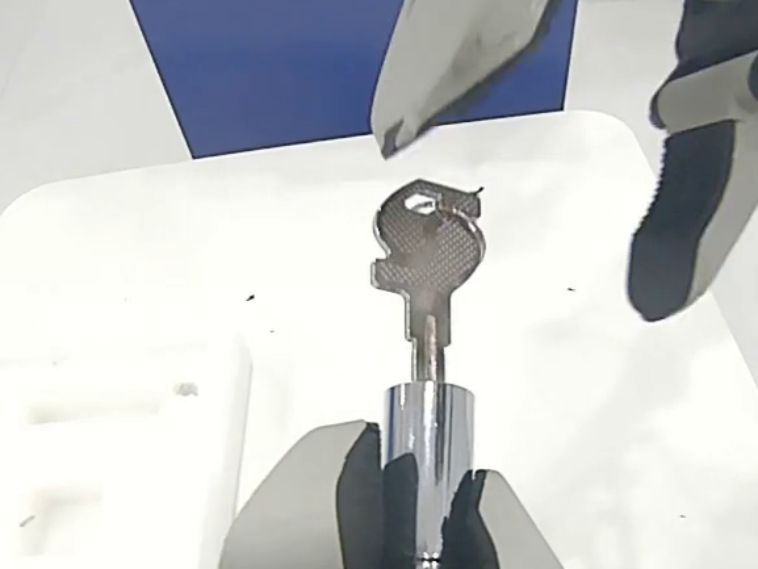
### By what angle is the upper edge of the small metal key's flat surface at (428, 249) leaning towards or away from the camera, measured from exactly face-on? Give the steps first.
Normal (right, down, forward): [-0.08, -0.34, -0.94]
Result: 23 degrees away from the camera

